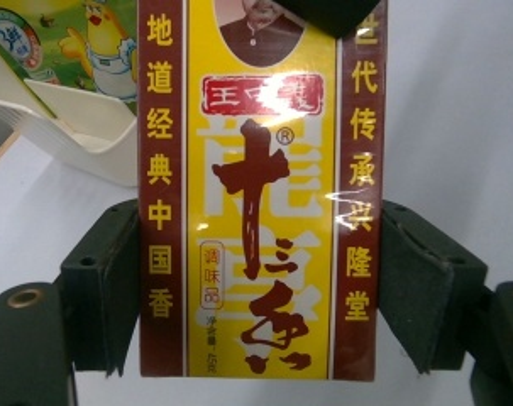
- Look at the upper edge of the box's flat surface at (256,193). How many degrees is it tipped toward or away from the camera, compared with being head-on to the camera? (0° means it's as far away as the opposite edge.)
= toward the camera by 3°
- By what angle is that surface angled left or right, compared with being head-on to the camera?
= right by 3°
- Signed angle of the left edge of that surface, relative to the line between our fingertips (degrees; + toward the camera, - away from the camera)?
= -3
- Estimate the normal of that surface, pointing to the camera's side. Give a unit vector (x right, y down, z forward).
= [0.06, 0.08, -0.99]
